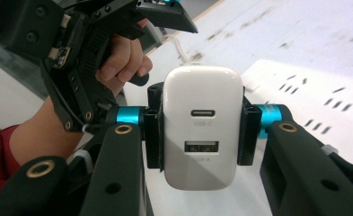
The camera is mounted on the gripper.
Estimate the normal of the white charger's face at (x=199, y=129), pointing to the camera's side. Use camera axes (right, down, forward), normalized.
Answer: [-0.04, 0.20, -0.98]
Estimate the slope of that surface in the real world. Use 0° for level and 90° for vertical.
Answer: 63 deg.
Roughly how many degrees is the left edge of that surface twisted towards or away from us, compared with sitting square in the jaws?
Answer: Away by 2 deg.
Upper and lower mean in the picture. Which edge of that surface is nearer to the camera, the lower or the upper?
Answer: Upper.
